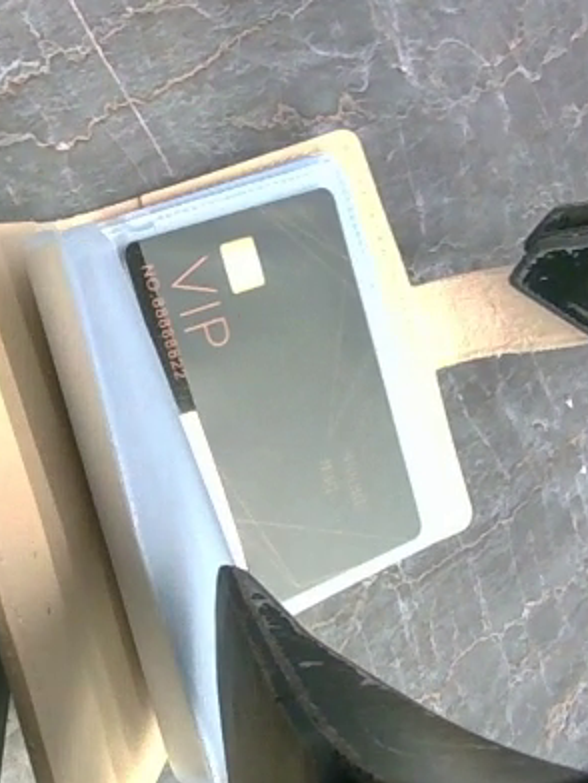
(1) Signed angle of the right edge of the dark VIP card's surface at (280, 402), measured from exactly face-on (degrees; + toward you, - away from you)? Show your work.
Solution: Normal (right, down, forward): [0.54, -0.05, -0.84]
Result: -32
